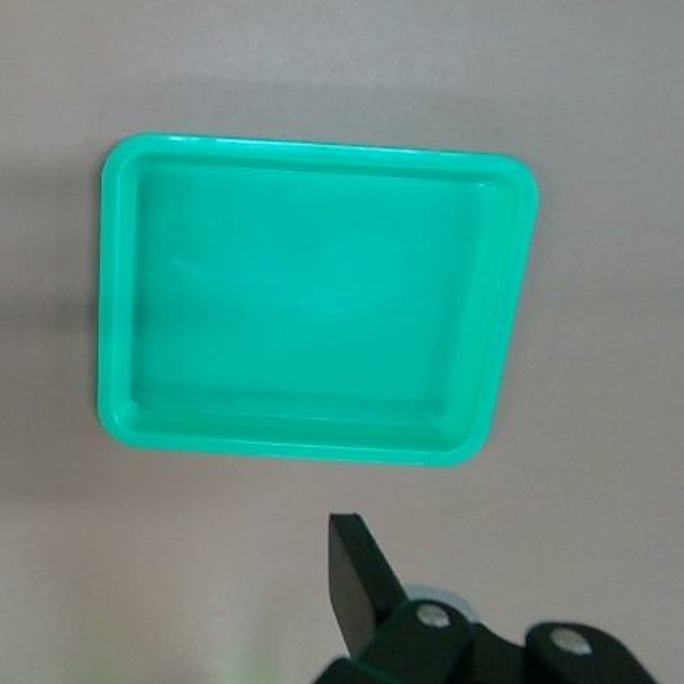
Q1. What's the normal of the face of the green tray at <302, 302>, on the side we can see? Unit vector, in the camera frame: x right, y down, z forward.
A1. [0.20, 0.34, -0.92]

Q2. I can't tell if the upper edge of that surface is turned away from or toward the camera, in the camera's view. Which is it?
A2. Toward the camera.

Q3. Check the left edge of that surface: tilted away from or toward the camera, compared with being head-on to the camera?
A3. Toward the camera.

